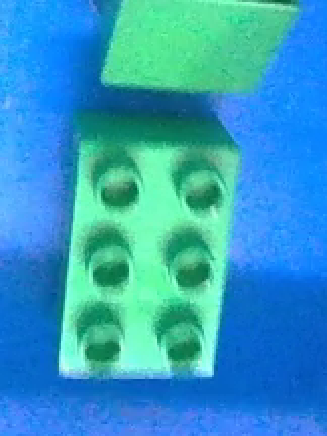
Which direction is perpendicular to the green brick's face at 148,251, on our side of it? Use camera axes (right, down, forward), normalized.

[0.18, 0.39, -0.90]

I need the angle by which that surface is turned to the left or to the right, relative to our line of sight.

11 degrees right

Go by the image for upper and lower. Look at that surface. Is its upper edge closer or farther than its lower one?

closer

